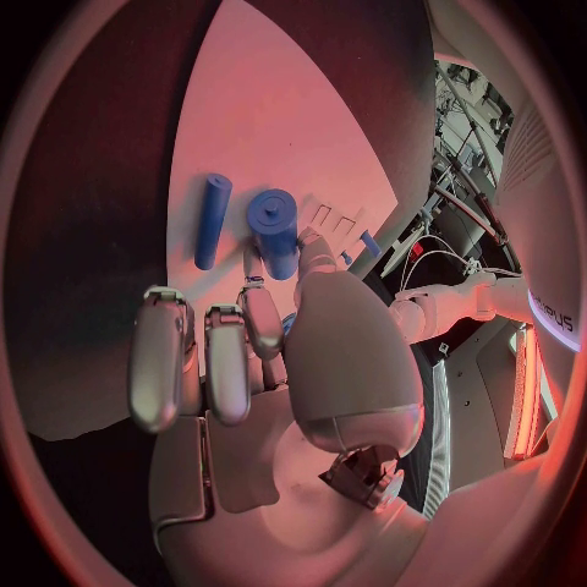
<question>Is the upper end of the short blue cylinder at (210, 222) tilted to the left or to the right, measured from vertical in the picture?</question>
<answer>Right.</answer>
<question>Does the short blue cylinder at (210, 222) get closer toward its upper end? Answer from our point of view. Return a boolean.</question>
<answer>True</answer>
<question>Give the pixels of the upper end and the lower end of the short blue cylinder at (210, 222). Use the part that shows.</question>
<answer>(222, 176) and (202, 269)</answer>
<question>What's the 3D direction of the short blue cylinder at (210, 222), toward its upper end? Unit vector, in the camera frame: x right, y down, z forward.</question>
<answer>x=0.51, y=-0.60, z=-0.62</answer>
